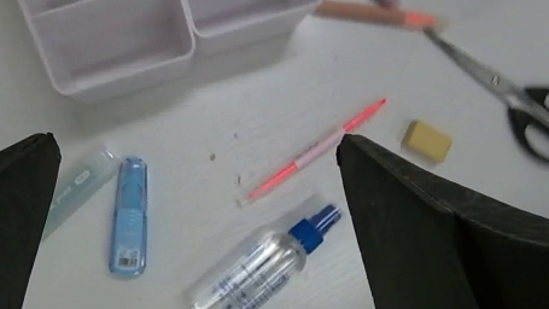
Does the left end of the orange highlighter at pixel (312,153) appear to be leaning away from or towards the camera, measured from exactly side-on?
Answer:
towards
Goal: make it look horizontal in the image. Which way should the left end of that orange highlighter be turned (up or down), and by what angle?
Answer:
turn it 36 degrees up
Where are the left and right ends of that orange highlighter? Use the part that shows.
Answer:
(240,206) and (386,99)
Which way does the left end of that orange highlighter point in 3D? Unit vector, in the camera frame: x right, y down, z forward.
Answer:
(-0.80, 0.58, -0.16)
